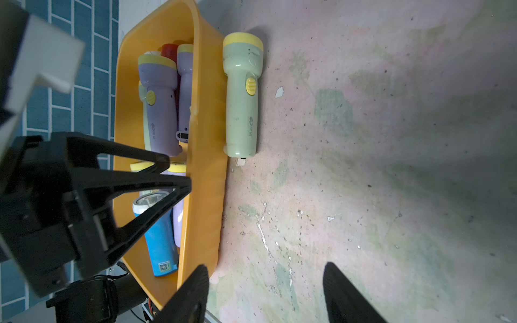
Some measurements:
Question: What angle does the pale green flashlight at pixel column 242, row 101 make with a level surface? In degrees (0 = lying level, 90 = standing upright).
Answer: 4 degrees

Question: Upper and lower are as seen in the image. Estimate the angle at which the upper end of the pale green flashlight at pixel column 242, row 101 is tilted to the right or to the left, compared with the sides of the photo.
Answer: 0 degrees

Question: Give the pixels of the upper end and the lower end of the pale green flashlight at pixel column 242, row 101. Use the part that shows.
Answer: column 242, row 32 and column 242, row 157

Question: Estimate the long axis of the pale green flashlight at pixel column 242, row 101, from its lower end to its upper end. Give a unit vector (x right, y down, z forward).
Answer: (0.00, -1.00, -0.07)

